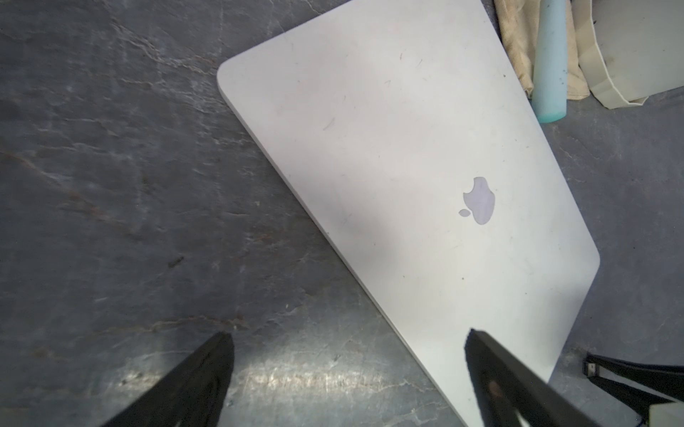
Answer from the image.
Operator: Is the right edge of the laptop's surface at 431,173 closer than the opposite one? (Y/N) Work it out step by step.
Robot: Normal (right, down, forward): [0.39, -0.06, -0.92]
Result: N
